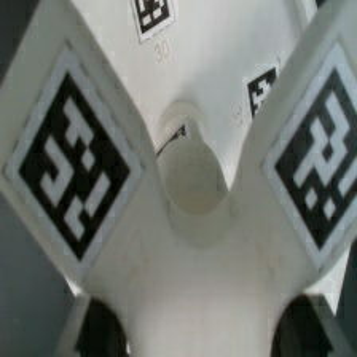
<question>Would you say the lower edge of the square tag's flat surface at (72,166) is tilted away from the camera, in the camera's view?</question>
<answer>Yes</answer>
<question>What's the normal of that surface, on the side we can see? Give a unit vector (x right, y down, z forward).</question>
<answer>[0.11, 0.38, -0.92]</answer>
